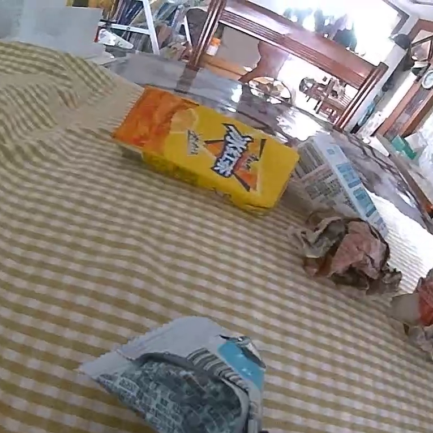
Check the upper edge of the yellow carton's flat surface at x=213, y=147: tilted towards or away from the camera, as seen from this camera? away
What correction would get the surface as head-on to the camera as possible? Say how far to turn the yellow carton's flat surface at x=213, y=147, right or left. turn it 3° left
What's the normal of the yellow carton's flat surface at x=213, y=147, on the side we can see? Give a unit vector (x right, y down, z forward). x=0.06, y=-0.20, z=-0.98
